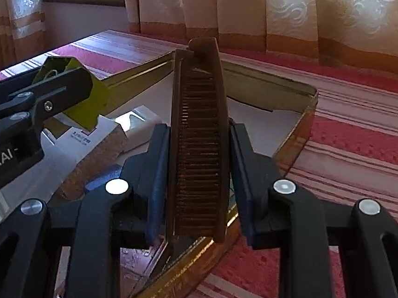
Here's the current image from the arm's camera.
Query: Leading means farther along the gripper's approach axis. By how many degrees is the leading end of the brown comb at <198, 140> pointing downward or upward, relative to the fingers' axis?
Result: Up by 36°.
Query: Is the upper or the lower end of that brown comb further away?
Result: Upper.
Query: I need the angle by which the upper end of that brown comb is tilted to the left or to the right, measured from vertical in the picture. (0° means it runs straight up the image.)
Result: Left by 1°.
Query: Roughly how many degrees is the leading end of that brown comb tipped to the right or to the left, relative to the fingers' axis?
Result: Left by 1°.
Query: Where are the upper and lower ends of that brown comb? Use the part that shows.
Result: <197, 38> and <199, 242>
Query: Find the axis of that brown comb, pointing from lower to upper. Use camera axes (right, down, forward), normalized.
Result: x=-0.01, y=-0.93, z=0.36
